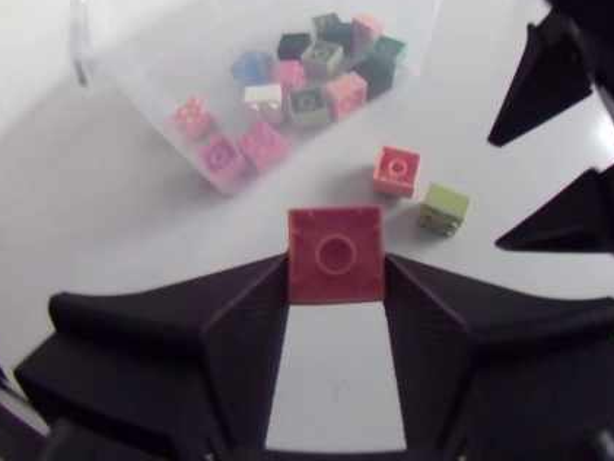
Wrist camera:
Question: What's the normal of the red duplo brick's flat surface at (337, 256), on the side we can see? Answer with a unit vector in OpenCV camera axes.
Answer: (-0.06, -0.07, -1.00)

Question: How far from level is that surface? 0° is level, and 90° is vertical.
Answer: 18°.

